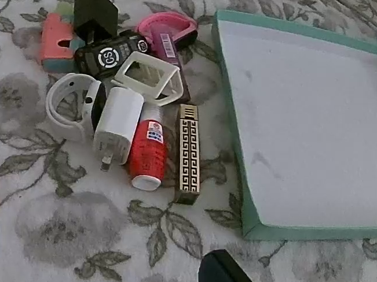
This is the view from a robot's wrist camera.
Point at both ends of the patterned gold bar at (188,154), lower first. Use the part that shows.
(187,204) and (187,104)
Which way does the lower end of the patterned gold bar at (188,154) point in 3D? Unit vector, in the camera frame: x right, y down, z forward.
(0.01, 0.83, -0.56)
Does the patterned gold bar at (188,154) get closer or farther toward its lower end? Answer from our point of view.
closer
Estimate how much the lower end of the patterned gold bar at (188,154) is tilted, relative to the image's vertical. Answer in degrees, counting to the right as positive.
0
